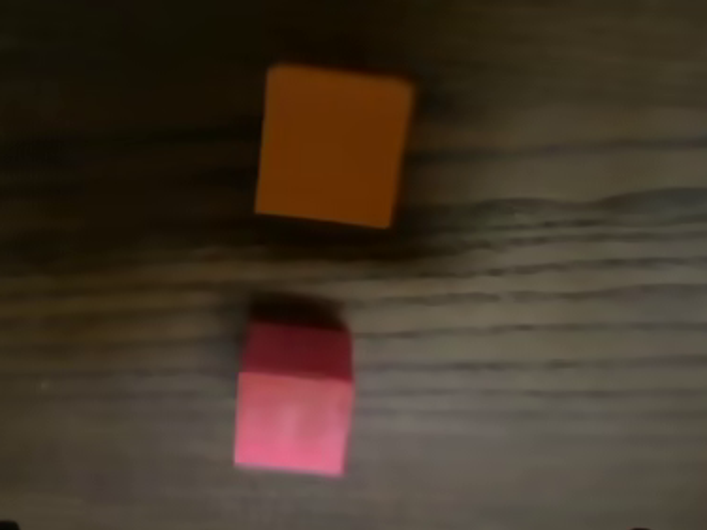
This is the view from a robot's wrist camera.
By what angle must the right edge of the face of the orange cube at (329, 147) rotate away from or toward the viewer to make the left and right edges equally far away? Turn it 3° toward the viewer.
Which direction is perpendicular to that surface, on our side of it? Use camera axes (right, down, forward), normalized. x=0.08, y=0.31, z=-0.95
